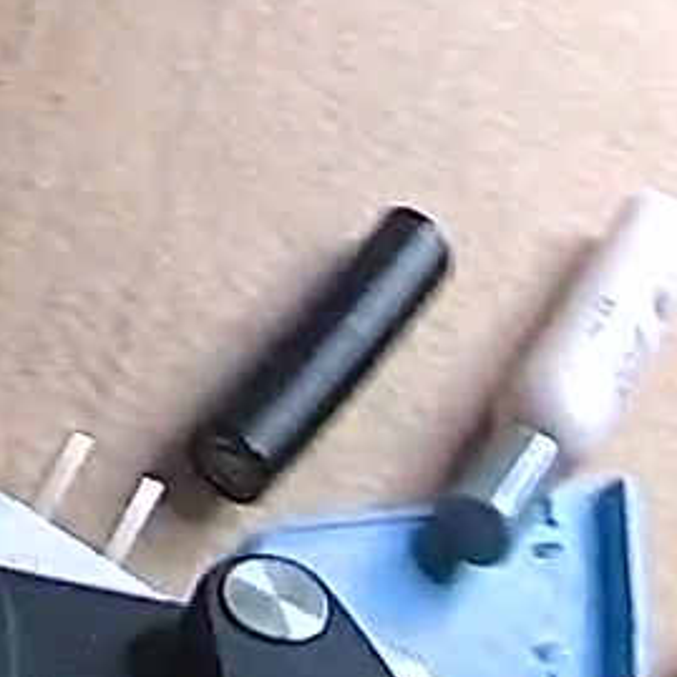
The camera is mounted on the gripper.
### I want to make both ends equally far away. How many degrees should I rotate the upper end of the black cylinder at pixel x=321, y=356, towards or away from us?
turn it 31° towards us

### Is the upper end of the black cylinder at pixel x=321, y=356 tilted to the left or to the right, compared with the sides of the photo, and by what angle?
39° right

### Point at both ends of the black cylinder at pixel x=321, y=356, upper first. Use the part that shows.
x=428, y=219 and x=207, y=487

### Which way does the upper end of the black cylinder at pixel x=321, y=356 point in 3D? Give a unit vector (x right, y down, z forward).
[0.56, -0.64, 0.53]

